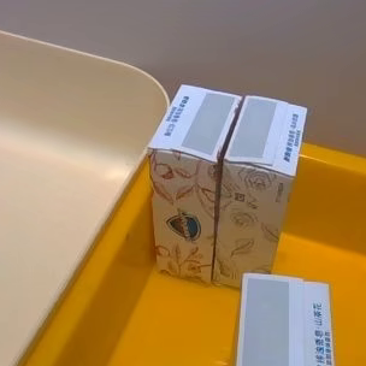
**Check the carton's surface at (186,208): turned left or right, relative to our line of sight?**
left

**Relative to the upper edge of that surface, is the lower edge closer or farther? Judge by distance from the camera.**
farther

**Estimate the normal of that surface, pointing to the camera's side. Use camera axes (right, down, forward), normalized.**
(-0.29, 0.62, -0.73)

